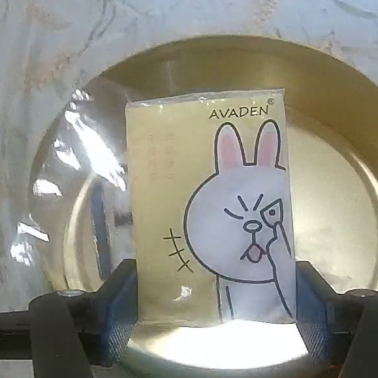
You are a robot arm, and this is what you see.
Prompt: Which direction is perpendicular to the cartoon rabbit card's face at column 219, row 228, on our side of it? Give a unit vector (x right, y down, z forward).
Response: [-0.10, -0.01, -0.99]

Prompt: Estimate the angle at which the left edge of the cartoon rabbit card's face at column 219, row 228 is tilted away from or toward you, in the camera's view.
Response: 2 deg away from me

